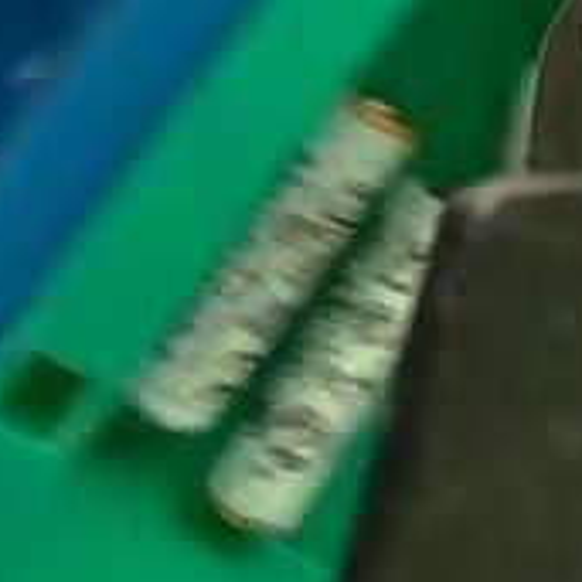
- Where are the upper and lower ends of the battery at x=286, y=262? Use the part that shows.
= x=392, y=110 and x=167, y=431
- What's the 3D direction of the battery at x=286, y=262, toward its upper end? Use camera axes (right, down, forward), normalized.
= [0.55, -0.83, -0.10]
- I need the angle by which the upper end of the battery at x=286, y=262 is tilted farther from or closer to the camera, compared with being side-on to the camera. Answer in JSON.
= {"direction": "closer", "degrees": 5}
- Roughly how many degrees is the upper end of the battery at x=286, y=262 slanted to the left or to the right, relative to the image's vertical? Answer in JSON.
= {"direction": "right", "degrees": 35}
